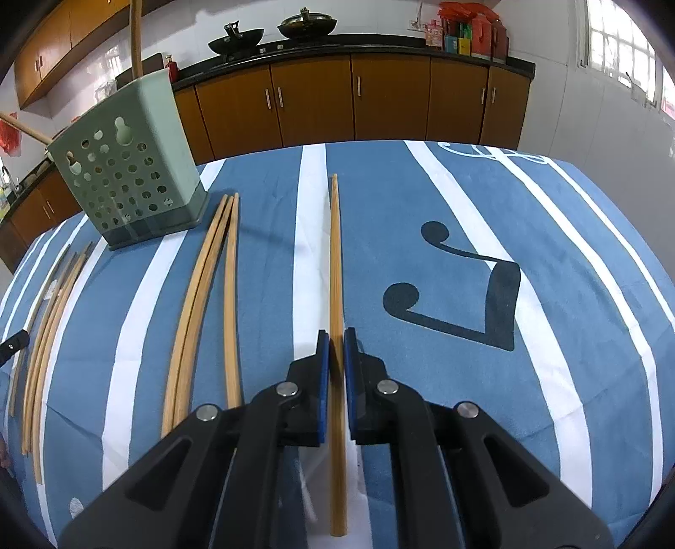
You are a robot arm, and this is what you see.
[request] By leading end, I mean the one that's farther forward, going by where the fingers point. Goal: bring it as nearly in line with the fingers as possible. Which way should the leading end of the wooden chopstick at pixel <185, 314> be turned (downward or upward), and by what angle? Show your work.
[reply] Ends: upper <226, 195>; lower <166, 437>
Axis, lower to upper (right, down, forward): [-0.09, -0.77, 0.64]
Fingers: [-0.01, -0.25, 0.97]
Result: turn it 36° down
